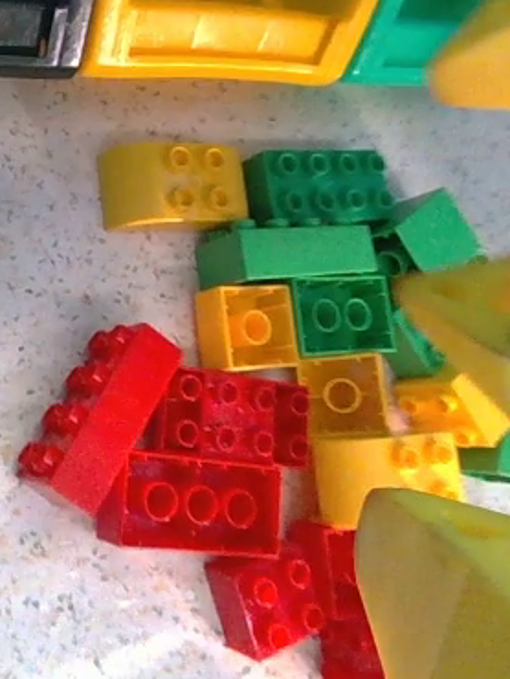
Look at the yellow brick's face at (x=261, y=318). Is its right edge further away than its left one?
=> yes
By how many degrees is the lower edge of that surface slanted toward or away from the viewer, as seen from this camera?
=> 6 degrees toward the viewer
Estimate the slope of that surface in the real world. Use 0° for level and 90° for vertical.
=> 13 degrees
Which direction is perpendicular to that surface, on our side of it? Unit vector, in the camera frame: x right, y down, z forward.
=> x=0.40, y=-0.06, z=-0.91
